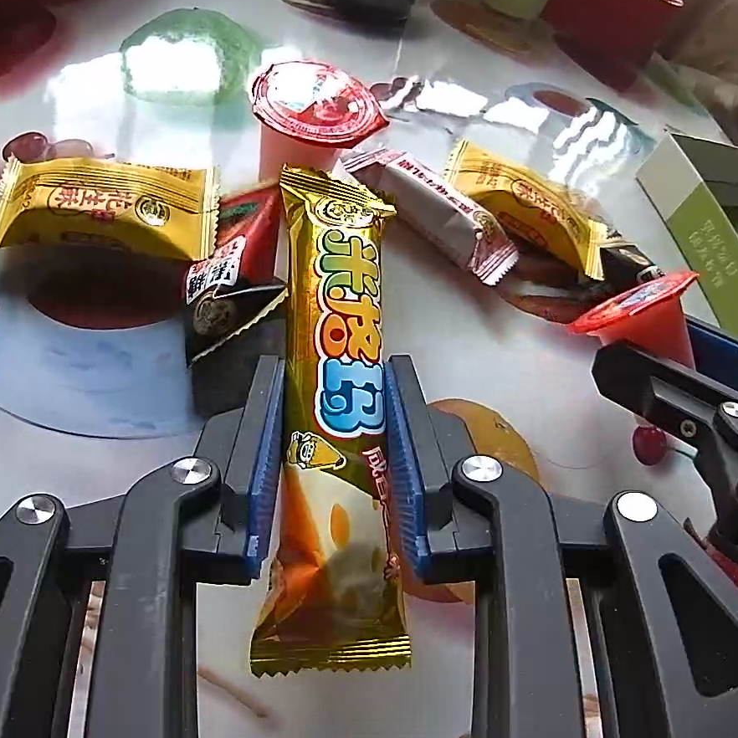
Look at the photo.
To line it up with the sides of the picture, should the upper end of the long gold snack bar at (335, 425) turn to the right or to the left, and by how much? turn it to the left by 1°
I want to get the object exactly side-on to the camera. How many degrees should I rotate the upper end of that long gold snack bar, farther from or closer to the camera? turn it closer to the camera by 21°
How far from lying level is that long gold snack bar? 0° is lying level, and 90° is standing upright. 2°
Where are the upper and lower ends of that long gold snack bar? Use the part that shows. (339, 167) and (328, 678)
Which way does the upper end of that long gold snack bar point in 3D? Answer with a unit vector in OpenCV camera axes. [-0.01, -0.93, 0.38]
